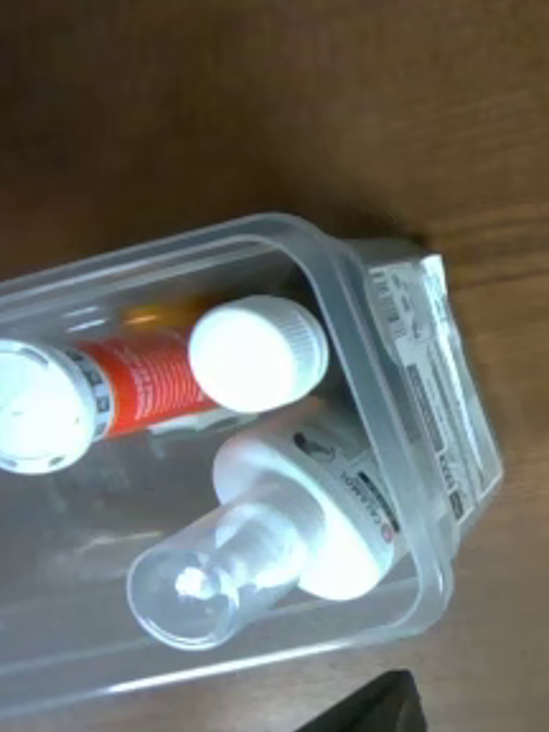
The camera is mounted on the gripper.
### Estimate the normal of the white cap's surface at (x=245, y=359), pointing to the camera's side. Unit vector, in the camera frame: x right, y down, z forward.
(-0.45, 0.32, -0.83)

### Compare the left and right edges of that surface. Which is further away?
the left edge

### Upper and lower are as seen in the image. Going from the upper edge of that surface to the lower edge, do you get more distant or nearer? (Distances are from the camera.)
more distant

